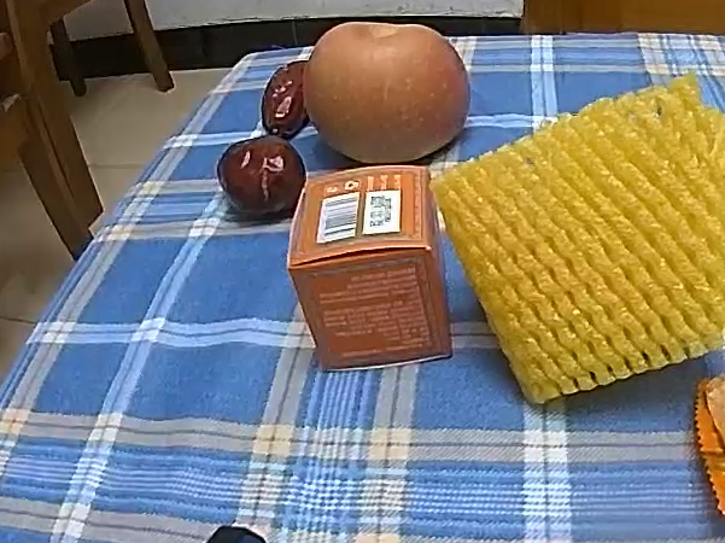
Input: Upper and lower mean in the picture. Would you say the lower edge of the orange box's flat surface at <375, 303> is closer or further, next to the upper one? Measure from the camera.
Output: further
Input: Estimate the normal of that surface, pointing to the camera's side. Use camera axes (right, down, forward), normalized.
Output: (-0.04, 0.63, -0.77)
